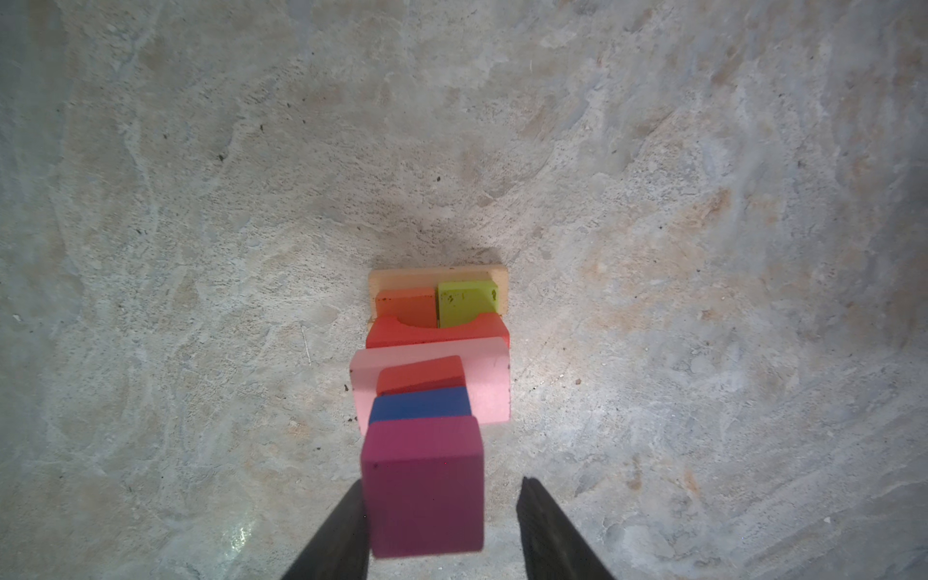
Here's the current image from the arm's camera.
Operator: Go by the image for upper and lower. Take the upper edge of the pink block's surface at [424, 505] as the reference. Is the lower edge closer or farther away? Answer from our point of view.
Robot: farther away
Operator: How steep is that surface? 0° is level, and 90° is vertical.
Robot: 7°
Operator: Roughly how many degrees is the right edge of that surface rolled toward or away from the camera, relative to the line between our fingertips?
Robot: 2° away from the camera
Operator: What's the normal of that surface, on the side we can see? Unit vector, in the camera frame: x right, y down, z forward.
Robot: x=0.08, y=0.14, z=-0.99
